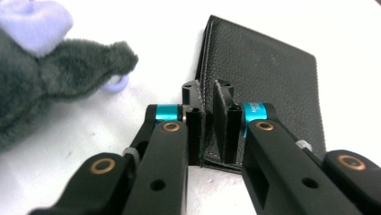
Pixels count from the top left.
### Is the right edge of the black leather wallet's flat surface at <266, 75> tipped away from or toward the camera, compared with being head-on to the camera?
away

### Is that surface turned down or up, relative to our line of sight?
up

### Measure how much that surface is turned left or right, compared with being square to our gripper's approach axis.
right by 19°

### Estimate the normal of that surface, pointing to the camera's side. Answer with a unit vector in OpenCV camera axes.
(0.27, -0.31, -0.91)

